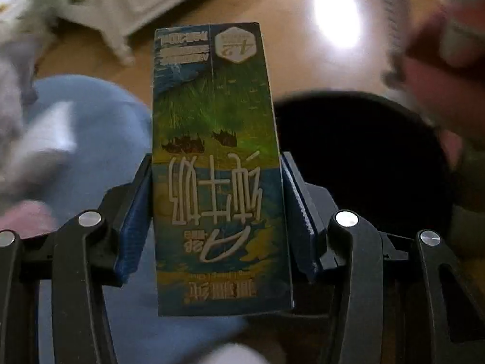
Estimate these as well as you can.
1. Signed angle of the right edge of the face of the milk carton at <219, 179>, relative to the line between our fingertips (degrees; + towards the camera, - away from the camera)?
2
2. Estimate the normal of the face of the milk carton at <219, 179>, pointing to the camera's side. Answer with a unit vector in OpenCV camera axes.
[0.05, -0.10, -0.99]
